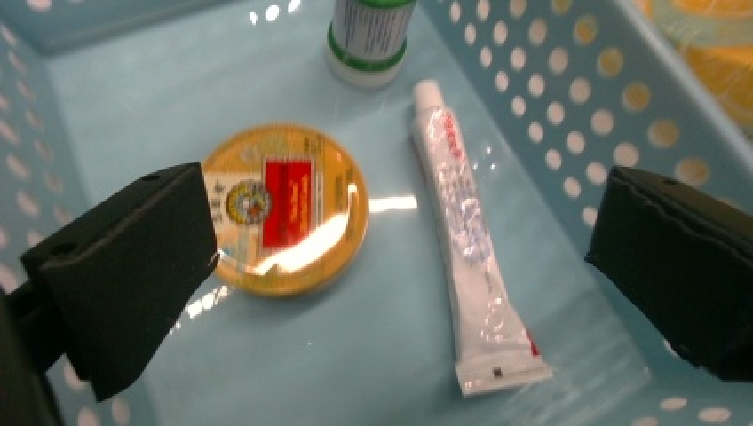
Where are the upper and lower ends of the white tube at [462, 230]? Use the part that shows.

[426, 79] and [500, 391]

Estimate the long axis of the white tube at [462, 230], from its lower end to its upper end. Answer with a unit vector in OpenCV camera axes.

(-0.18, -0.95, 0.24)

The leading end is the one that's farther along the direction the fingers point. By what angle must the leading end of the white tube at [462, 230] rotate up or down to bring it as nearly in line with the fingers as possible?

Turn it down by 58°

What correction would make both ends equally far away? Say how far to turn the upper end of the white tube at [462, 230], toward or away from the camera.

Turn it toward the camera by 10°

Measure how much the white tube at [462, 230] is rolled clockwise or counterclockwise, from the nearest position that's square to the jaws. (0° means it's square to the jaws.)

Counterclockwise by 12°

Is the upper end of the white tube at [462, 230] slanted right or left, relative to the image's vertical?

Left

